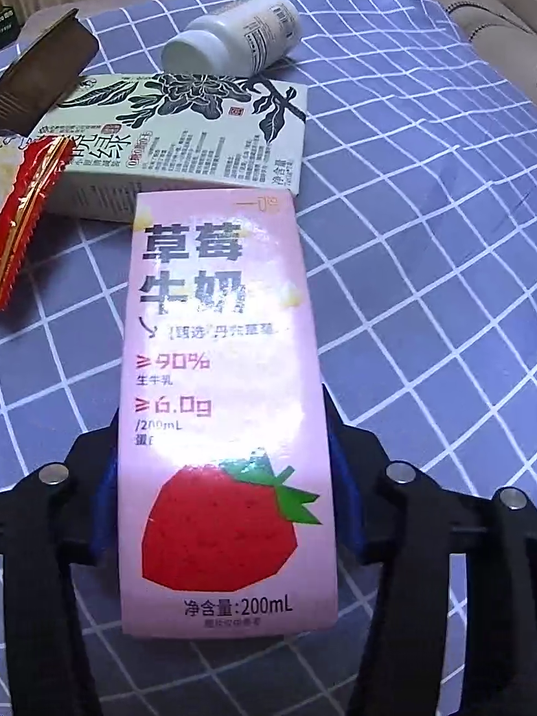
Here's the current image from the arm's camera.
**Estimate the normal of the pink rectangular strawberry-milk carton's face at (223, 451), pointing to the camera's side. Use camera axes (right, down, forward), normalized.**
x=0.10, y=-0.34, z=-0.93

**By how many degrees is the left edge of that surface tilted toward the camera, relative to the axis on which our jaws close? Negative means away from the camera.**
-1

